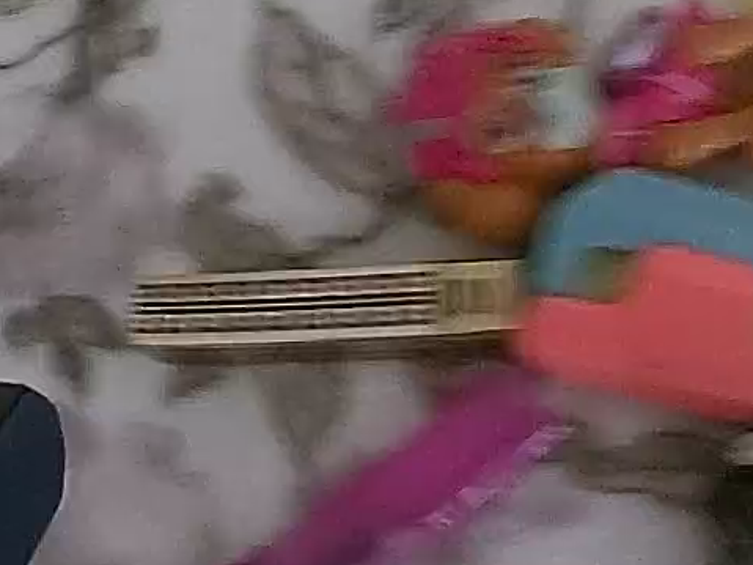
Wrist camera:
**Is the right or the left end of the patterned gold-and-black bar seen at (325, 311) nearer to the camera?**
The right end.

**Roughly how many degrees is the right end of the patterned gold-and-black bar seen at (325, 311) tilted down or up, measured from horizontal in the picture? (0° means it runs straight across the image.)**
Up by 2 degrees.

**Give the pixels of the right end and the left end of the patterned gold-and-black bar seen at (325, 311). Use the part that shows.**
(521, 302) and (128, 315)

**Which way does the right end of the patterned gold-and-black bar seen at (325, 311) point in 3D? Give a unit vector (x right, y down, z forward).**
(0.98, -0.05, -0.20)

